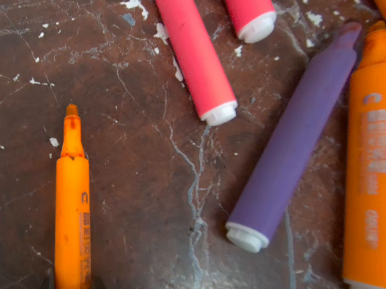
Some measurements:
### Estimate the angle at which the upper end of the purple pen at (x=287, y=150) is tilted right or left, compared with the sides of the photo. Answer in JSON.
{"direction": "right", "degrees": 24}

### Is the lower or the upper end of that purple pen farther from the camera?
the upper end

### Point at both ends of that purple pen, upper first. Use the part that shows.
(x=344, y=22) and (x=244, y=249)

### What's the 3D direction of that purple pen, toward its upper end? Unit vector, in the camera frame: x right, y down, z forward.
[0.38, -0.79, 0.48]

